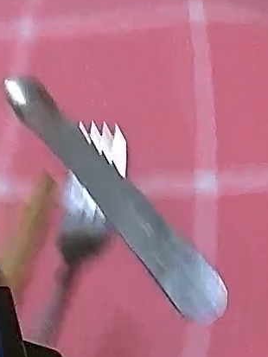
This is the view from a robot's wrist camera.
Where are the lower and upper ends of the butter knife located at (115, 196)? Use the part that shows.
(217, 318) and (7, 78)
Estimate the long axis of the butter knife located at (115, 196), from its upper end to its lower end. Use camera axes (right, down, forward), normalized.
x=0.58, y=0.60, z=-0.54
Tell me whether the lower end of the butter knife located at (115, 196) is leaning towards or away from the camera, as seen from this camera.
towards
